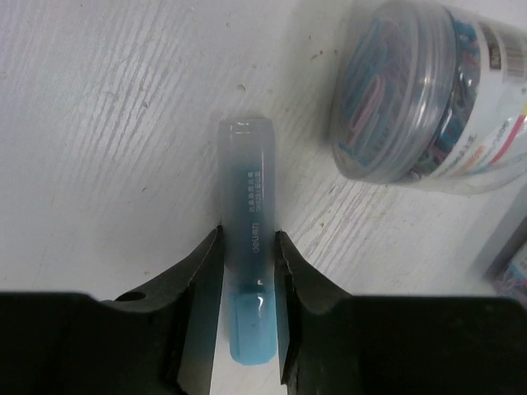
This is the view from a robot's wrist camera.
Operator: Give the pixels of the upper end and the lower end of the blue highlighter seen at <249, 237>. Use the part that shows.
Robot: <247, 119> and <252, 365>
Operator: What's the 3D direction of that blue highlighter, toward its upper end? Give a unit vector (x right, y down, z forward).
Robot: [-0.01, -0.98, -0.20]
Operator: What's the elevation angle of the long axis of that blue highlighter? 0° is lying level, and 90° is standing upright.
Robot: 5°.
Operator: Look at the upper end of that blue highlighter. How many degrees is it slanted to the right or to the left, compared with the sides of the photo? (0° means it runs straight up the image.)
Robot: Left by 1°.
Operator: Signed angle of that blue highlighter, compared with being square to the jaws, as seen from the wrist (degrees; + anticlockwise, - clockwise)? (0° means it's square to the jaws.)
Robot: 2
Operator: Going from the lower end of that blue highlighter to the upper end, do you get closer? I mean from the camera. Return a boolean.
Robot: True
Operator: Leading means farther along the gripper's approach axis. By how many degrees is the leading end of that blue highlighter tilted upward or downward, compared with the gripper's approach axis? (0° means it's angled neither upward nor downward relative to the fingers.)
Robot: Up by 52°.
